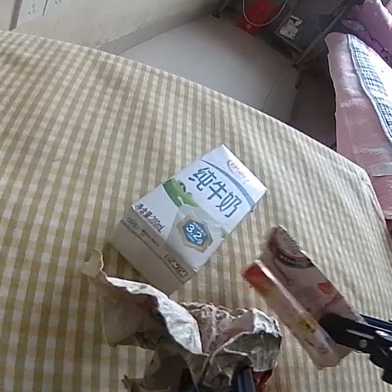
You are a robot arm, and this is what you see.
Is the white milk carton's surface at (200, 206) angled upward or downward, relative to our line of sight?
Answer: up
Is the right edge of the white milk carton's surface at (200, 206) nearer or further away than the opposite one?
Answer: further away
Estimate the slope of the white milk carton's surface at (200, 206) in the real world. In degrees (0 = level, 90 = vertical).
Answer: 3°
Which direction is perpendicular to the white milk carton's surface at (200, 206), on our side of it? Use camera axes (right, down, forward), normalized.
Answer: x=0.51, y=-0.56, z=-0.65
